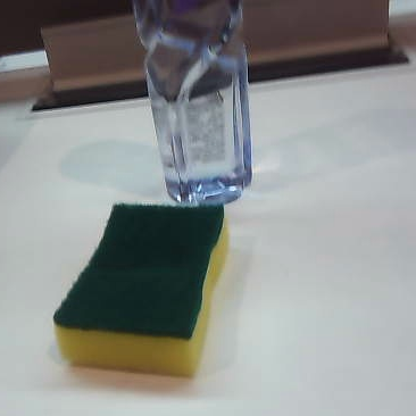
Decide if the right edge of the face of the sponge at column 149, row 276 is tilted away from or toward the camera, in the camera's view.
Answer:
Toward the camera.
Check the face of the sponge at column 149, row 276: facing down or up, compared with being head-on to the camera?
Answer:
Up.
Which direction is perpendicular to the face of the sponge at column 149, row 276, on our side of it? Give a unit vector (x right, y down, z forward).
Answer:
[-0.10, -0.83, -0.55]
